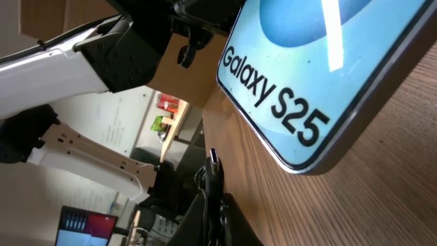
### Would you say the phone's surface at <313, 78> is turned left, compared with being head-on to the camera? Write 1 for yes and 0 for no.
1

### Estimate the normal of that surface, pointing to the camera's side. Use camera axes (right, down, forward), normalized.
x=-0.85, y=-0.23, z=-0.48

